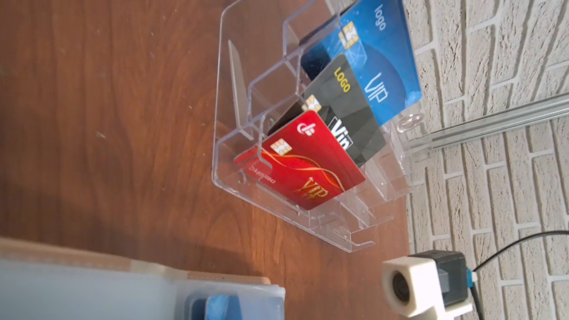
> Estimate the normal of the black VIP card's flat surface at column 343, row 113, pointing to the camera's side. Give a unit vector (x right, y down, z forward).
x=0.53, y=0.34, z=-0.78
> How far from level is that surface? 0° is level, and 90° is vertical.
41°
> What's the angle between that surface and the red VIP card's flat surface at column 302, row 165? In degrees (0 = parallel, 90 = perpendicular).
33°
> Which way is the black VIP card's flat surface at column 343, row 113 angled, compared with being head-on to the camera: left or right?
Right
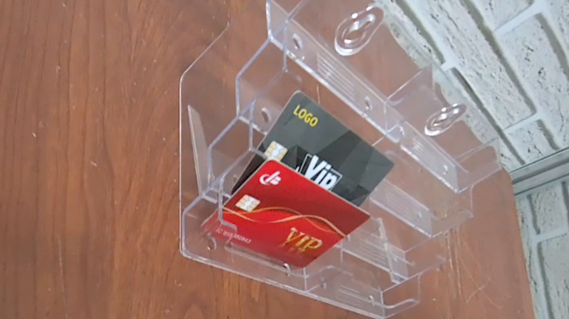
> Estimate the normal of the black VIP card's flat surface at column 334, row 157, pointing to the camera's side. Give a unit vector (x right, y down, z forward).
x=0.44, y=0.42, z=-0.79
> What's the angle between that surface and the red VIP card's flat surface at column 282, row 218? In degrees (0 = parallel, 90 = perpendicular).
19°
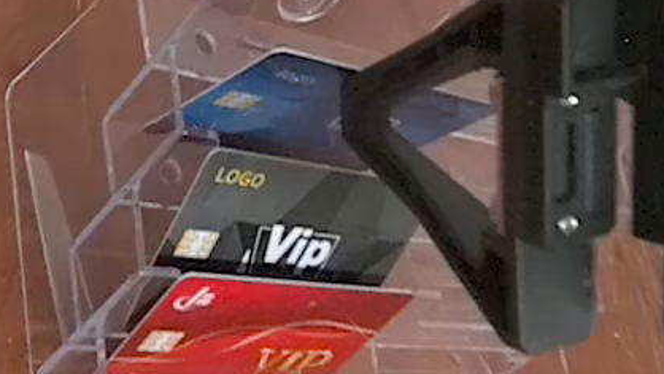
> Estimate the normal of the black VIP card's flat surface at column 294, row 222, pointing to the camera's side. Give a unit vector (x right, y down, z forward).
x=0.54, y=0.53, z=-0.65
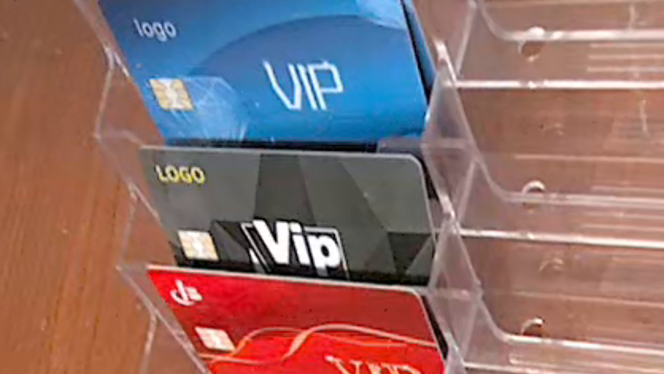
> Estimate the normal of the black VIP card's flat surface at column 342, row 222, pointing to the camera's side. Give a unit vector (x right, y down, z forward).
x=-0.43, y=0.28, z=-0.86
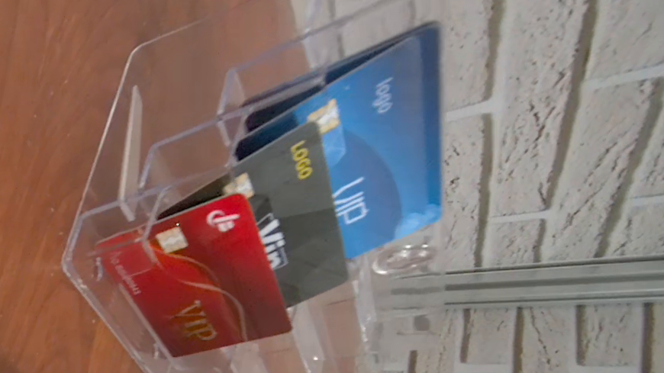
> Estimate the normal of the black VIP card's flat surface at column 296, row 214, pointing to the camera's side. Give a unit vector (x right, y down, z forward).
x=0.42, y=0.60, z=-0.68
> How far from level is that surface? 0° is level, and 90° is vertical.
61°
